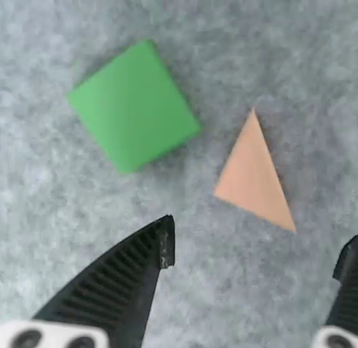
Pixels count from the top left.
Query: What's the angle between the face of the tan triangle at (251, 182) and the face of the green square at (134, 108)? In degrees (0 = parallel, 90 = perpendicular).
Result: 3 degrees
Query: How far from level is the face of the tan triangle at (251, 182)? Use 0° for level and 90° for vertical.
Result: 2 degrees
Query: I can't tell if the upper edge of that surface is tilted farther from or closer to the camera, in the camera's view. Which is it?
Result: closer to the camera
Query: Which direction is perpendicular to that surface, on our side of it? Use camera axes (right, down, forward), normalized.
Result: x=-0.15, y=0.34, z=-0.93
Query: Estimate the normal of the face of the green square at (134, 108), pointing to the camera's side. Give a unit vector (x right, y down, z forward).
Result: x=-0.11, y=0.36, z=-0.93
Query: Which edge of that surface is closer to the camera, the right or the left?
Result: the right edge
